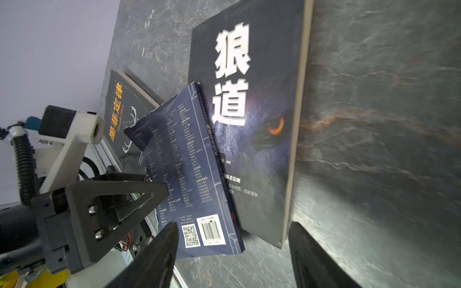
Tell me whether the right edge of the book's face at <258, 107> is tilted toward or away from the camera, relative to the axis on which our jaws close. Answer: Toward
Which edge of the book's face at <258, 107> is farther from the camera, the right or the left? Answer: Left
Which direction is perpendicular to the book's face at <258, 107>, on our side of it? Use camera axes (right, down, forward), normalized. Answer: (-0.66, 0.07, -0.75)
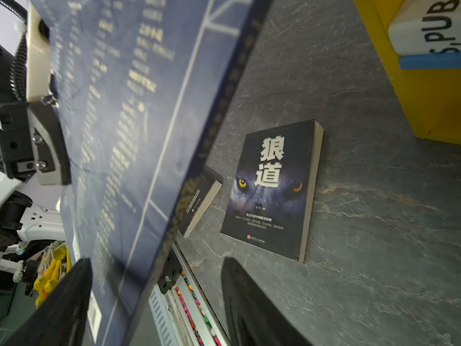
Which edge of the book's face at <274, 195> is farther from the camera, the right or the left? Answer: Left
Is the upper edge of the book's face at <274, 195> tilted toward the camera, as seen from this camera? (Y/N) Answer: N
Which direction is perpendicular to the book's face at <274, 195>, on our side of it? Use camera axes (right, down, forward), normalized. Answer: (-0.64, -0.36, -0.68)
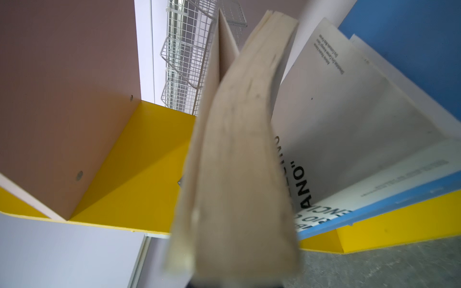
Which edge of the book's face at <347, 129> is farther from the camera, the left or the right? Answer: Left
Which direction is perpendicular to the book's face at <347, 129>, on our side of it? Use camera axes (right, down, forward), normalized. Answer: (-0.95, -0.20, -0.24)
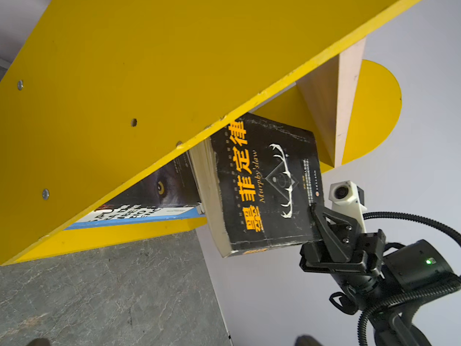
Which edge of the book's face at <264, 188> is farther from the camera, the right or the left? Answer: Right
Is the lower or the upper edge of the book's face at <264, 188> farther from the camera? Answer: Upper
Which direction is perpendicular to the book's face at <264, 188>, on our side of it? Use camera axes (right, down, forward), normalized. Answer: (0.74, -0.29, -0.61)
